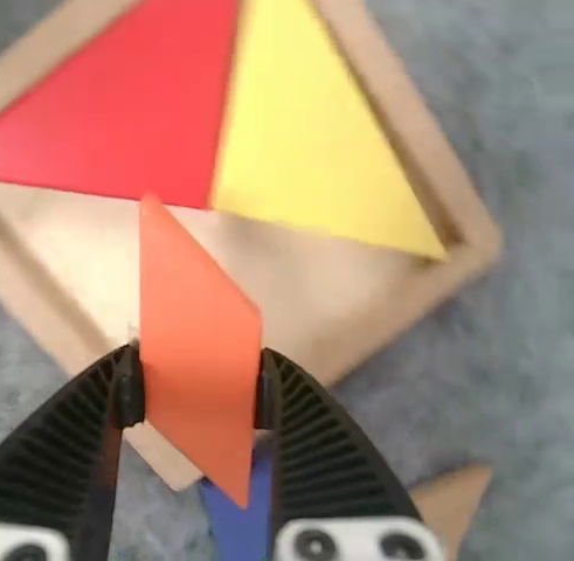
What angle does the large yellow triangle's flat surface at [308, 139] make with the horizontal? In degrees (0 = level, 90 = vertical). 1 degree.
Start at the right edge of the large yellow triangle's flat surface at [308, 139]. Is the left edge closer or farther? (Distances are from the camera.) Closer.
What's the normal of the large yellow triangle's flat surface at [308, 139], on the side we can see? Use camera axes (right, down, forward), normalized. (0.28, 0.23, -0.93)
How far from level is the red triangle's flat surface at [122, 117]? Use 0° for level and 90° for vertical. 3 degrees.
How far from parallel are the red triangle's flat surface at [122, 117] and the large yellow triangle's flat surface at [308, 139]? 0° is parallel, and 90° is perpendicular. 3 degrees.
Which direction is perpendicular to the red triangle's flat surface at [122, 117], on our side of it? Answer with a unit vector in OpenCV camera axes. (0.24, 0.24, -0.94)
